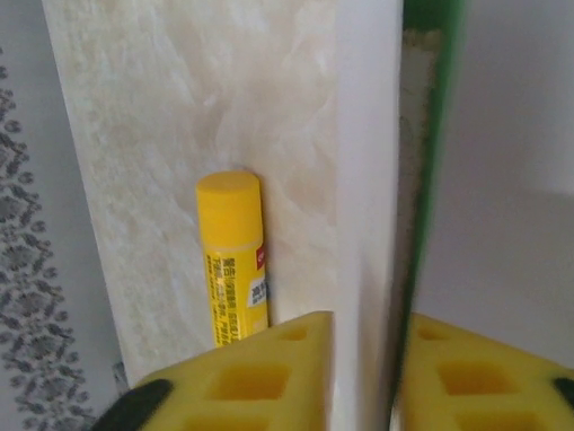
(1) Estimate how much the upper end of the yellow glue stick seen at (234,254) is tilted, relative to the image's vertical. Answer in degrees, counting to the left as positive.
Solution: 5
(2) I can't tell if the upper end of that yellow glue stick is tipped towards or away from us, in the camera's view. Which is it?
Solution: Towards us
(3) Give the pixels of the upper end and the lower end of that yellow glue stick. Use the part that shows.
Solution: (226,171) and (242,342)
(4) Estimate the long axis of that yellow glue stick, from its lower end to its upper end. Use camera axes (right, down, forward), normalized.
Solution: x=-0.05, y=-0.92, z=-0.39
